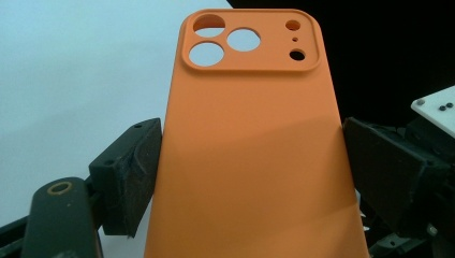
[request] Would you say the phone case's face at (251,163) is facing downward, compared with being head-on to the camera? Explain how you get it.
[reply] Normal (right, down, forward): [0.00, -0.34, -0.94]
Result: No
